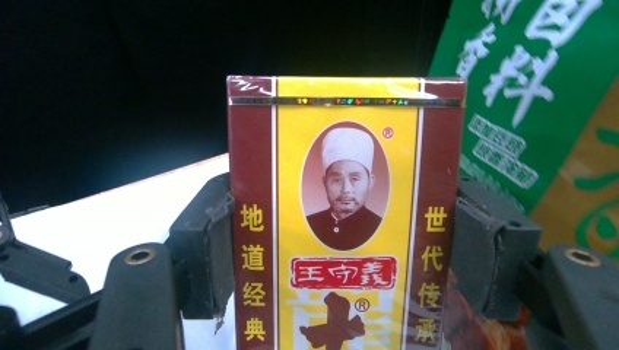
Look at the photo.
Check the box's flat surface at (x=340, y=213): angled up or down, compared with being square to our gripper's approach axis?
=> up
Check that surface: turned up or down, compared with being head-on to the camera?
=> down
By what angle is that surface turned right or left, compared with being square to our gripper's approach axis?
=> 0 degrees
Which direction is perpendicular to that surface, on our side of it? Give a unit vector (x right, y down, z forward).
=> x=0.00, y=0.16, z=-0.99
